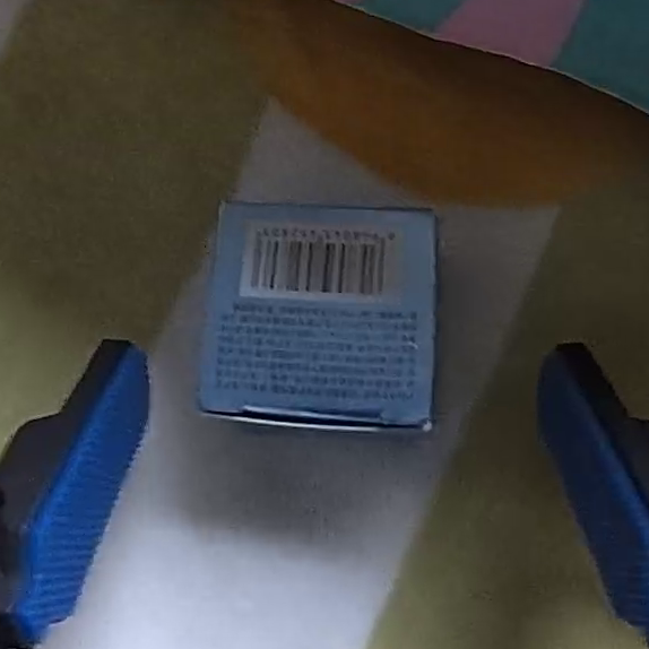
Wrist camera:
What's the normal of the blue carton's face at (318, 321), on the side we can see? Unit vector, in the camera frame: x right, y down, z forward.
[-0.13, -0.28, -0.95]
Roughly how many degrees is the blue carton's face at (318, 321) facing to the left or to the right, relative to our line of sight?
Left by 8 degrees.
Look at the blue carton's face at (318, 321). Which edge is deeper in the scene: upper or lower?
Upper.
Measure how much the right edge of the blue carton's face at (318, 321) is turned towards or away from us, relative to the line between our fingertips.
Towards by 7 degrees.
